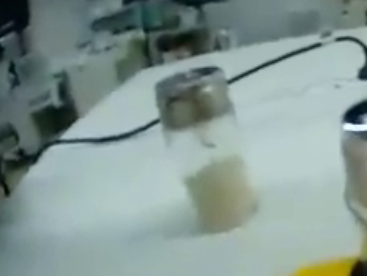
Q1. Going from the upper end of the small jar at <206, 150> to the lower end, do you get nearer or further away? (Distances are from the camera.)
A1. further away

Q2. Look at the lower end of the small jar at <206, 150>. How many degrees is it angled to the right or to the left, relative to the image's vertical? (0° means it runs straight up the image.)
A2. to the right by 19 degrees

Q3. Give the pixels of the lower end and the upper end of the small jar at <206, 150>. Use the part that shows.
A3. <237, 226> and <183, 71>

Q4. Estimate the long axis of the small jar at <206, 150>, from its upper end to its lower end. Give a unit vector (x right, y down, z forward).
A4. x=0.33, y=0.90, z=0.28

